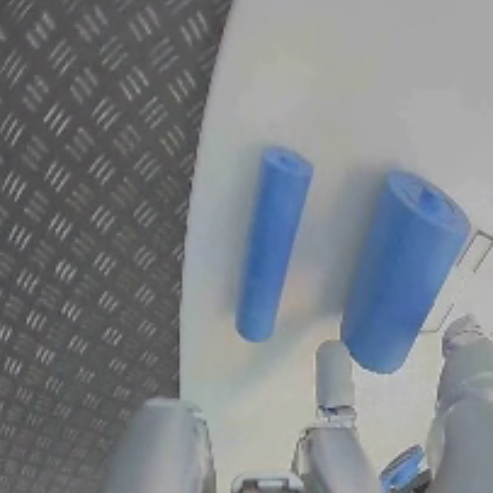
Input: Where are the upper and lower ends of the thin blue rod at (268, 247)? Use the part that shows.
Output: (289, 151) and (253, 342)
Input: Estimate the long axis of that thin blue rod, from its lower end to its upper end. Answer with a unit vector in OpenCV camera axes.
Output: [0.15, -0.89, -0.42]
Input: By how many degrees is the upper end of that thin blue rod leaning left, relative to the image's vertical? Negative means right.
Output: -11
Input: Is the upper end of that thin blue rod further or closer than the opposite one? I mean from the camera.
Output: Closer.
